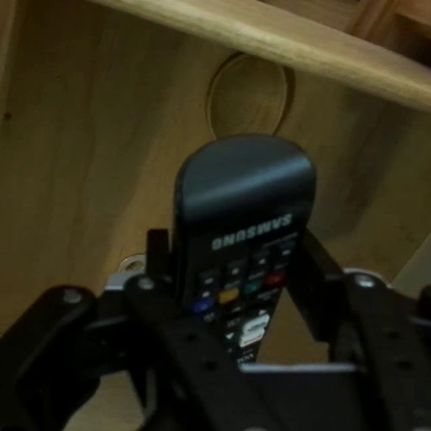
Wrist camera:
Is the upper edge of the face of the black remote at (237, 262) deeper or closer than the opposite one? closer
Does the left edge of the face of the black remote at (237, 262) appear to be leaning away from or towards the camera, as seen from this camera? towards the camera
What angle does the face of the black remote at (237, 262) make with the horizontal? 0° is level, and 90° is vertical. 14°
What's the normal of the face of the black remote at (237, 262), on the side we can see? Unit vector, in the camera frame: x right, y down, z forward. [0.40, 0.67, -0.63]
